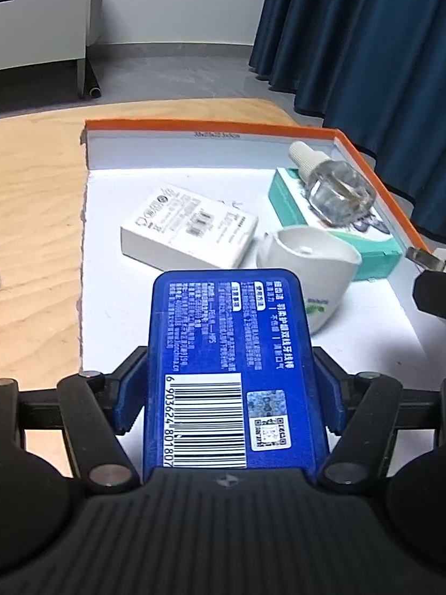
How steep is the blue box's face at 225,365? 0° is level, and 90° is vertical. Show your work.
Normal (right, down, forward): (-0.01, -0.60, -0.80)
Up: (0.14, -0.60, -0.79)
Result: 9°
